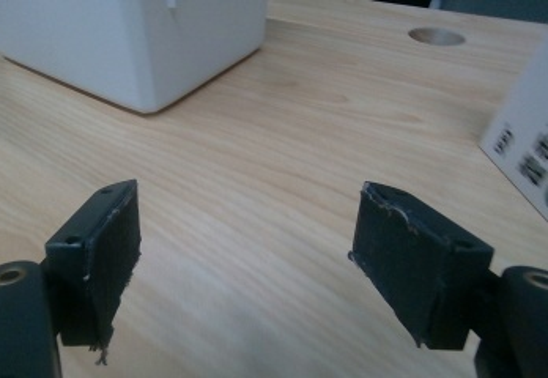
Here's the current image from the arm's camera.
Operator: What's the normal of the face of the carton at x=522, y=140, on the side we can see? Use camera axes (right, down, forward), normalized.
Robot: [-0.99, 0.04, -0.11]
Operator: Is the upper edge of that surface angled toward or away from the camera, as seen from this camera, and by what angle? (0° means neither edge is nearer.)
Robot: 0°
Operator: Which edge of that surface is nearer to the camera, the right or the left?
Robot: right
